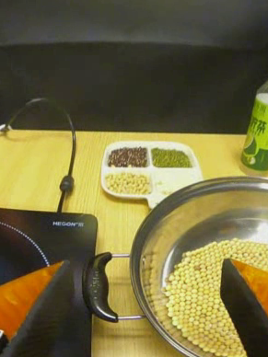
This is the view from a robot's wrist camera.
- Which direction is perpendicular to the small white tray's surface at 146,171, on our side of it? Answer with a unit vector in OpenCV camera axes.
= [0.02, -0.79, -0.61]
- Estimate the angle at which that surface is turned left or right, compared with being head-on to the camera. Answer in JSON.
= {"direction": "right", "degrees": 4}
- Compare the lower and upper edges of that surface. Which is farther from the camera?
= the upper edge
